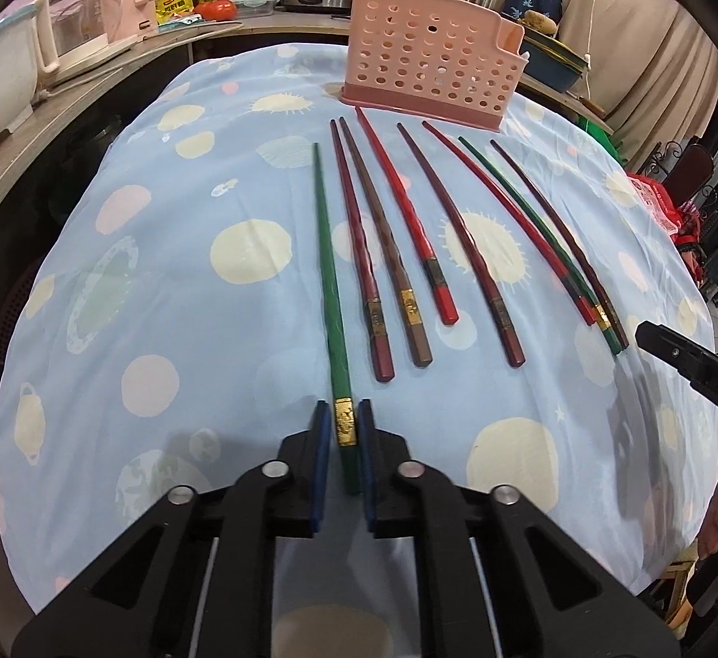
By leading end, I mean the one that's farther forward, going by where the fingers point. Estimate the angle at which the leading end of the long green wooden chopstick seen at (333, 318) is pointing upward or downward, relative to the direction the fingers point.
upward by 47 deg
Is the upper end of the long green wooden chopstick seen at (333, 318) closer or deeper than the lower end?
deeper
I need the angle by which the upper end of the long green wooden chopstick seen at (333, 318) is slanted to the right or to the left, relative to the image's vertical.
to the left by 6 deg
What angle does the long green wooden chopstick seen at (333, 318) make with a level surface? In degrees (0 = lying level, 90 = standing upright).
1 deg
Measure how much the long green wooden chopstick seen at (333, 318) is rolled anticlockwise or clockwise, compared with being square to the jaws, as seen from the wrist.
anticlockwise by 9 deg
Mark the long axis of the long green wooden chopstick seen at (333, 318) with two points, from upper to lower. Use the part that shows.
(315, 142) and (354, 494)
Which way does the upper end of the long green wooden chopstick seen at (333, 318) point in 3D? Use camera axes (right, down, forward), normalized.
(-0.13, -0.88, 0.45)
